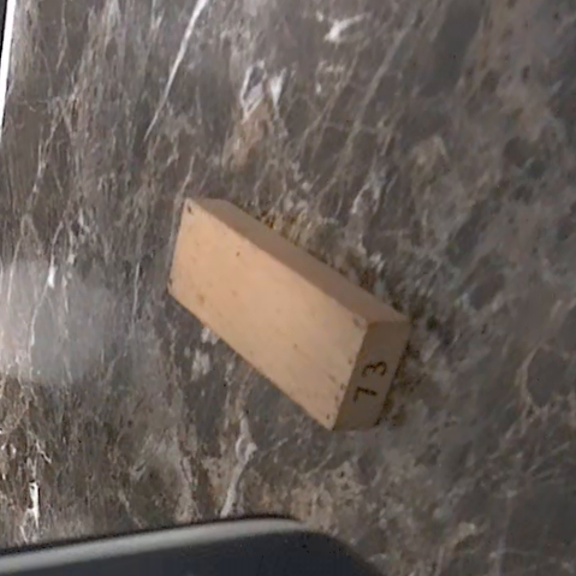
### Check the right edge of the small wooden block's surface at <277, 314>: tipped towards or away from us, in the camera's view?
Towards us.

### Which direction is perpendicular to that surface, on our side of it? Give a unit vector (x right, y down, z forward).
x=-0.74, y=-0.01, z=-0.67

